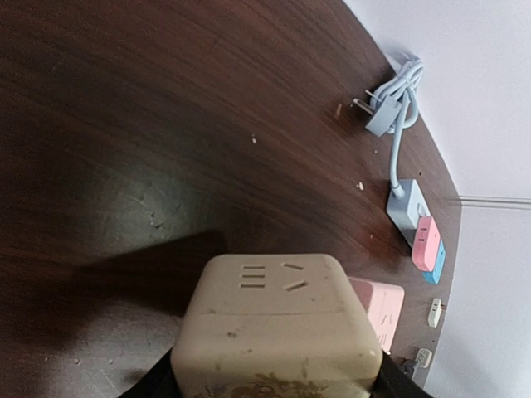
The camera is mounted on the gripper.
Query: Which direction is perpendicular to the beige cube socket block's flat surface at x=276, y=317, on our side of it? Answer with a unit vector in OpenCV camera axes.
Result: [0.00, -0.97, -0.23]
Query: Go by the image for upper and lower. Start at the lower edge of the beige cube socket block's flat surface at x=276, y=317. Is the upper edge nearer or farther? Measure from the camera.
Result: Farther.
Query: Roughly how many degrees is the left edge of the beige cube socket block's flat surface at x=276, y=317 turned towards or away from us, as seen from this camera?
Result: 1° towards.
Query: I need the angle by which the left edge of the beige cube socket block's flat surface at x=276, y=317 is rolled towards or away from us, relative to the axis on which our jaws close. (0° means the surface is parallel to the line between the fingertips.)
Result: 0°.
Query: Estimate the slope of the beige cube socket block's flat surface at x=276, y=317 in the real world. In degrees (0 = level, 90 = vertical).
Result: 82°.
